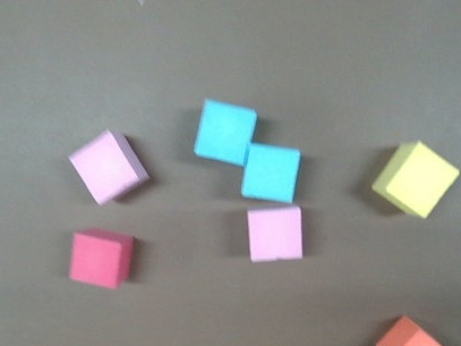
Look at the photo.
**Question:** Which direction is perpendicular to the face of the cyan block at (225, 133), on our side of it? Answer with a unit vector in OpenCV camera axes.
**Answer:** (-0.06, 0.00, -1.00)

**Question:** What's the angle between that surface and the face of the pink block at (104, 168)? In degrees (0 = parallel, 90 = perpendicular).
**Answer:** 2°

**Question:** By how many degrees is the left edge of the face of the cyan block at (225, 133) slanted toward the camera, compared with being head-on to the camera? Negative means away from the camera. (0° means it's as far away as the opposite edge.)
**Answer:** -4

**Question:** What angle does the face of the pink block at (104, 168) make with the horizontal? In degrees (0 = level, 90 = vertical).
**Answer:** 1°

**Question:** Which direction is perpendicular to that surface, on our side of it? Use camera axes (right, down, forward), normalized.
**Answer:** (-0.03, 0.01, -1.00)

